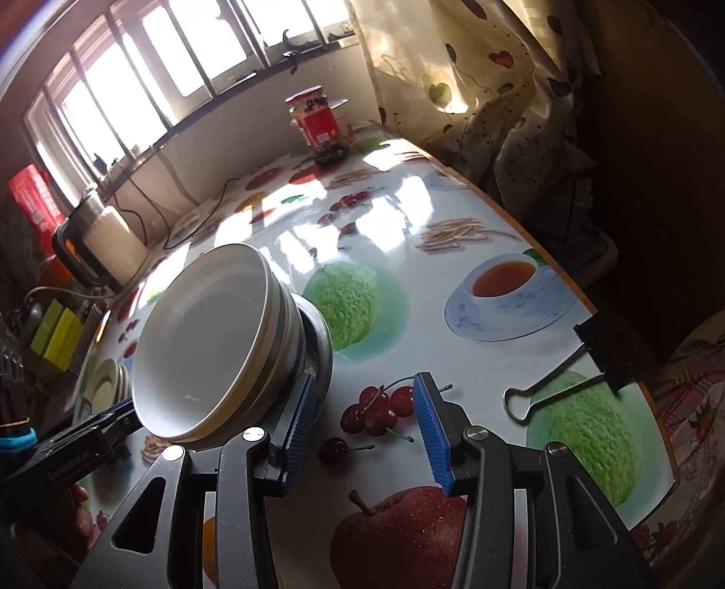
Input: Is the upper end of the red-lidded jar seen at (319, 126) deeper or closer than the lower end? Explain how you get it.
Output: Ends: upper (302, 91); lower (335, 162)
Axis, lower to upper (right, down, forward): [-0.33, -0.64, -0.70]
Result: closer
